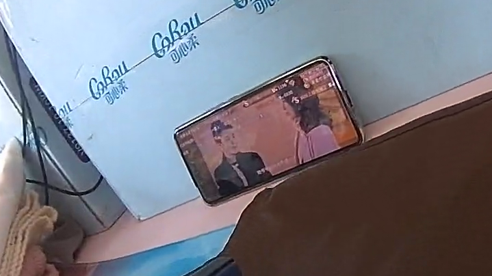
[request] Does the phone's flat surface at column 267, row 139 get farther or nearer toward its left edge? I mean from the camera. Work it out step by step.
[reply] Normal (right, down, forward): (-0.46, 0.23, -0.86)
Result: Farther
